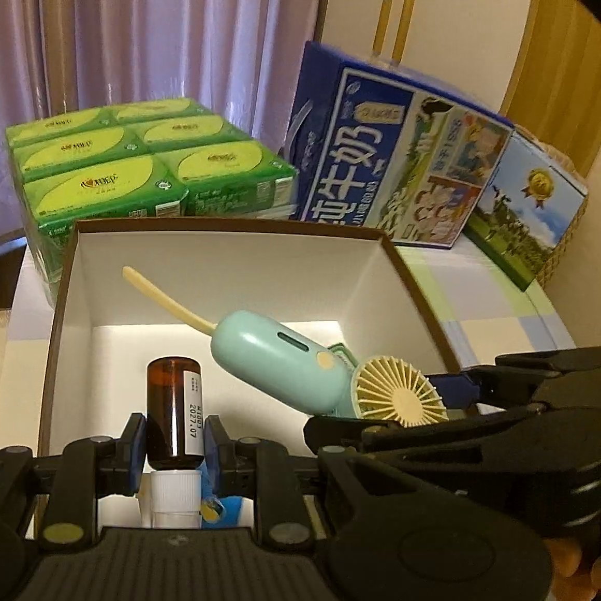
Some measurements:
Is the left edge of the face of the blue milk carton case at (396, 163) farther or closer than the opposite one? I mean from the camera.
closer
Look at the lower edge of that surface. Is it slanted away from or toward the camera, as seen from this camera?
away from the camera
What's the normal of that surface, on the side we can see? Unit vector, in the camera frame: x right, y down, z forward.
x=0.31, y=0.75, z=-0.59
